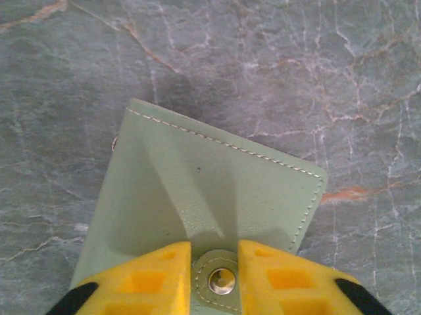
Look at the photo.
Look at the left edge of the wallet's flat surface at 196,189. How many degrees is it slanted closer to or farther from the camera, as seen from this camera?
3 deg closer
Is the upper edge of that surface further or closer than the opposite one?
closer
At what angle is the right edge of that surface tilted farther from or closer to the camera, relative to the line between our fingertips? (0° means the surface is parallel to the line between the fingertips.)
7 deg farther
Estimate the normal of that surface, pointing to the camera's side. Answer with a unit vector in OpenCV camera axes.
(0.11, 0.15, -0.98)
